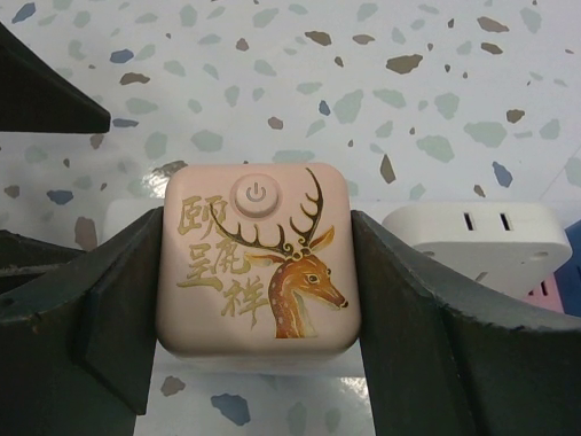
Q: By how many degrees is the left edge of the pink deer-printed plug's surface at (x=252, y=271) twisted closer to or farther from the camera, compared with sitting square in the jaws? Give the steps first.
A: Normal (right, down, forward): [0.05, -0.35, -0.93]
Line between the fingertips: [1.00, 0.00, 0.06]
Result: 0 degrees
